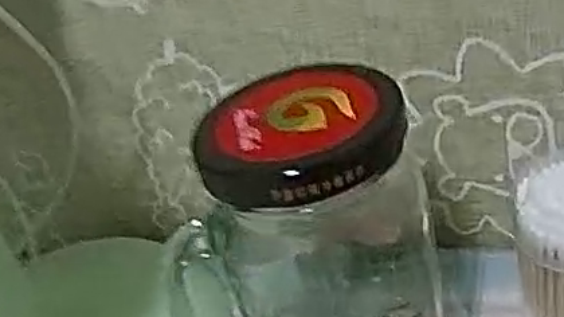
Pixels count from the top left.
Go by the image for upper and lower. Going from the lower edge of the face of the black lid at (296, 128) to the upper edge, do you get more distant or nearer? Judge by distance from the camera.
more distant
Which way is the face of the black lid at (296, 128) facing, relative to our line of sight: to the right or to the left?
left
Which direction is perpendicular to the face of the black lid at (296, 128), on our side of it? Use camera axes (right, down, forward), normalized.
x=-0.24, y=-0.80, z=-0.55
